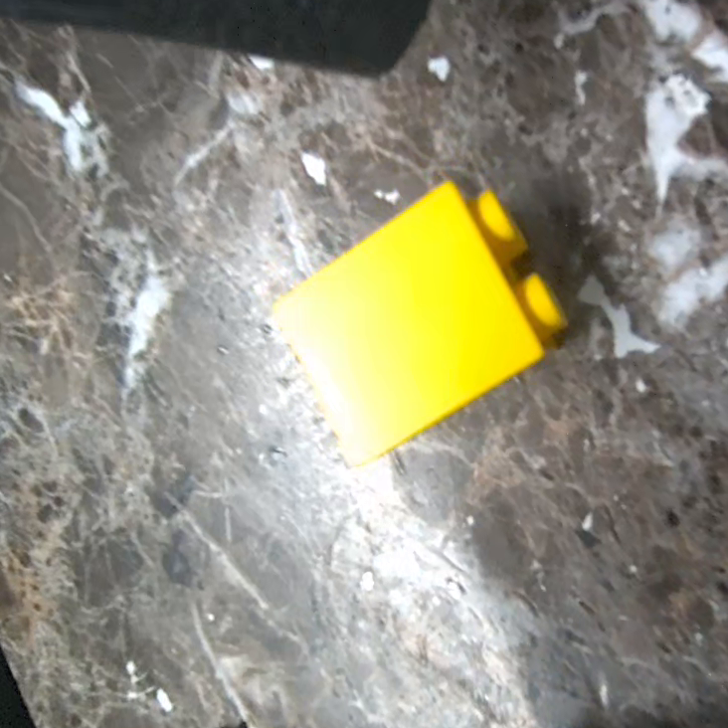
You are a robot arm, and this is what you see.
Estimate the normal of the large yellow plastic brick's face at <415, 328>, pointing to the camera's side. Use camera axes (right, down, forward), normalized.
[-0.35, 0.05, -0.94]

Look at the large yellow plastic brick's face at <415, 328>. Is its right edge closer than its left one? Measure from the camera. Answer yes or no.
yes

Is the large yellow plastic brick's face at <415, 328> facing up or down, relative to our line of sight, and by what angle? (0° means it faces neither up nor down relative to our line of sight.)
0°

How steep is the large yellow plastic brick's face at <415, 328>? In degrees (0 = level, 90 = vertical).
0°

